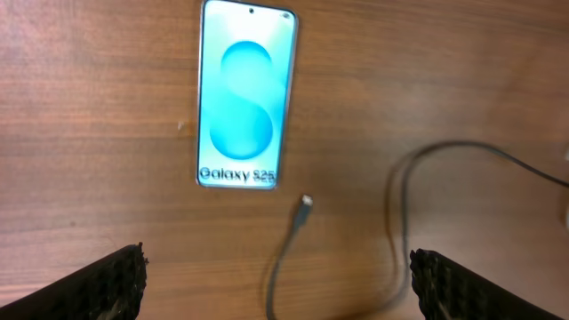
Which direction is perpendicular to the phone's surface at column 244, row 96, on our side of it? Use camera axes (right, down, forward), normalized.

(0.20, 0.30, -0.93)

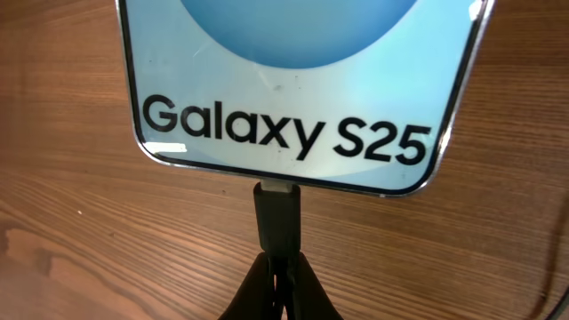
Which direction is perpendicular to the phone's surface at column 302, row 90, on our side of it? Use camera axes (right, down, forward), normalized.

(-0.18, 0.35, -0.92)

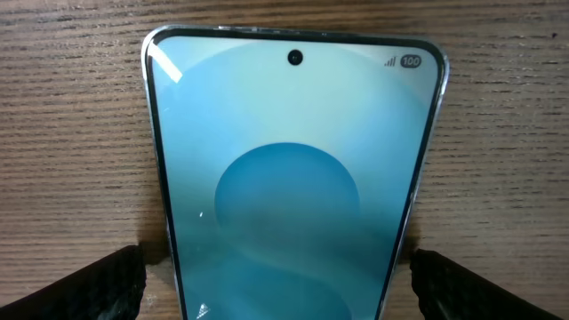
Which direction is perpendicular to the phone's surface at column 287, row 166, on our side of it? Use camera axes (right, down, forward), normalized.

(0.02, 0.38, -0.93)

